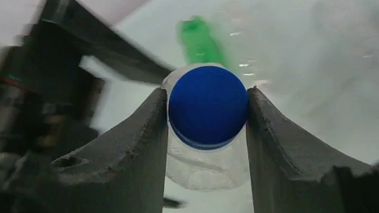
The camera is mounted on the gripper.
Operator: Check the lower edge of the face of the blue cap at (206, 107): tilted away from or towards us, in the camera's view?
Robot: towards
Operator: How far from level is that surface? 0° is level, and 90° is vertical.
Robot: 27°
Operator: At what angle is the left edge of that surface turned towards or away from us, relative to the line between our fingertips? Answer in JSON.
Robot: {"direction": "towards", "degrees": 2}
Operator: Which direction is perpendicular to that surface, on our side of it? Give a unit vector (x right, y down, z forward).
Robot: x=-0.03, y=-0.23, z=-0.97
